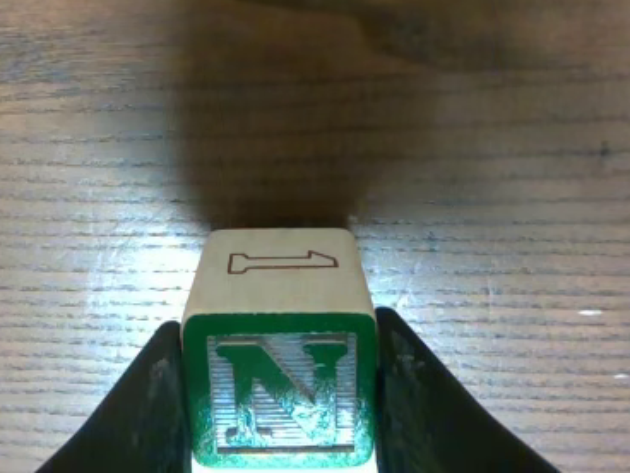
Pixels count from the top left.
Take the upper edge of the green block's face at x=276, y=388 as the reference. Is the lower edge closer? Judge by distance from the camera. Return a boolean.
False
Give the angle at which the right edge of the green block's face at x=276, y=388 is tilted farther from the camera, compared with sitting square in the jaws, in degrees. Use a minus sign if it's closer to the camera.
0
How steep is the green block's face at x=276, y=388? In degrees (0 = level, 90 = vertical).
5°
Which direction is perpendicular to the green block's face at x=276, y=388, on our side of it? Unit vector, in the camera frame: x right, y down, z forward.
x=0.07, y=0.29, z=-0.96
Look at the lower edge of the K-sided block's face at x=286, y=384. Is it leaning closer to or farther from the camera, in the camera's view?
Farther from the camera
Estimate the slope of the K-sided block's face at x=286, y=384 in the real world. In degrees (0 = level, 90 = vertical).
5°
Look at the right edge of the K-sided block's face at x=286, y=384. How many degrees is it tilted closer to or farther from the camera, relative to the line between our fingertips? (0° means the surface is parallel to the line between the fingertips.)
0°
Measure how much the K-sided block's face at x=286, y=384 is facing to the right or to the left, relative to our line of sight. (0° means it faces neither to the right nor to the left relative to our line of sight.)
To the right by 1°
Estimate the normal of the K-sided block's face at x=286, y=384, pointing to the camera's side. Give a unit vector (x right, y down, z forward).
x=0.07, y=0.29, z=-0.96
